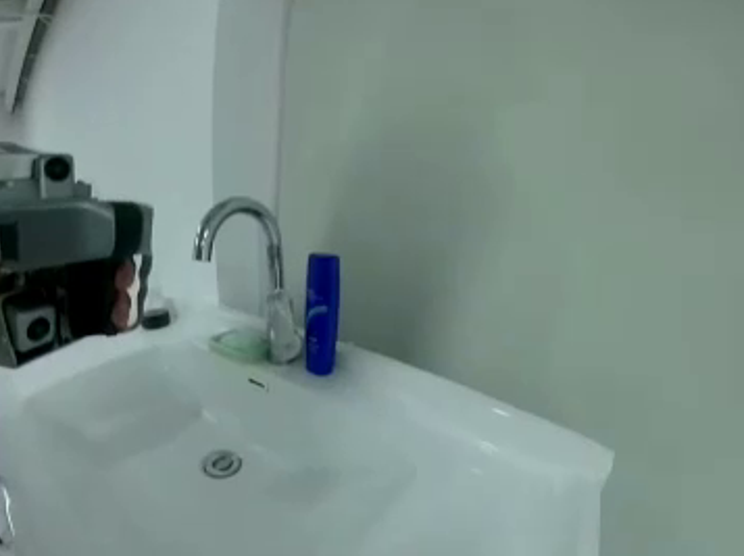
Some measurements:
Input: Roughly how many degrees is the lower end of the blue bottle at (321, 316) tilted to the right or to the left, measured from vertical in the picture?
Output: 3 degrees left.
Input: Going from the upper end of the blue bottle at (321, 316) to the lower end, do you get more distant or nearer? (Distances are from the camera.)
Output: More distant.
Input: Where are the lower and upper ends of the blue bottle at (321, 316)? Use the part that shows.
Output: (318, 375) and (324, 254)
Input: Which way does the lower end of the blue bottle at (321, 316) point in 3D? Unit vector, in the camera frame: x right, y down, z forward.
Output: (-0.11, 0.98, 0.18)
